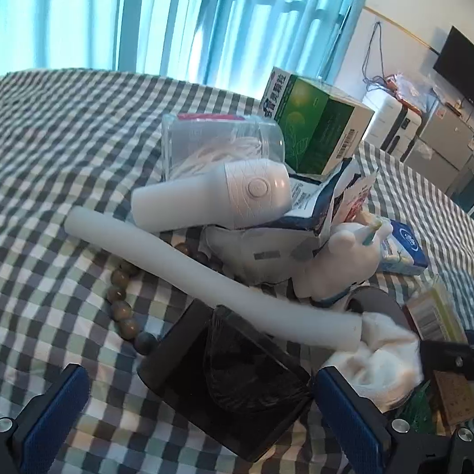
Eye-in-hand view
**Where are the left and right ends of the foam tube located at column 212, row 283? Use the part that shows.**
column 67, row 215 and column 355, row 353

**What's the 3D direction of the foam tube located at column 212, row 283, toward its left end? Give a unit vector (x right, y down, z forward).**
(-0.90, -0.38, 0.21)

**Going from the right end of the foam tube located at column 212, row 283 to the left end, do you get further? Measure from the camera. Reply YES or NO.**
YES

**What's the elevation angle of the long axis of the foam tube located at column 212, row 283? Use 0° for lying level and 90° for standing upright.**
8°

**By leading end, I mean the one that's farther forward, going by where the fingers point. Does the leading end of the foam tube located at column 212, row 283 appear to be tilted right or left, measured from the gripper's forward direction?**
left

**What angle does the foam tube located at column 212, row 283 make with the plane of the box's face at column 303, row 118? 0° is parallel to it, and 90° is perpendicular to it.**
37°

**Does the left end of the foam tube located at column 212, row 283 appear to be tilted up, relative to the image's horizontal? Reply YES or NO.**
YES

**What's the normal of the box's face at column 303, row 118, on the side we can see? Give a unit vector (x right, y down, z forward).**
(-0.86, 0.15, -0.49)

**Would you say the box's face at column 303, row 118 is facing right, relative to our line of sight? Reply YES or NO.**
NO

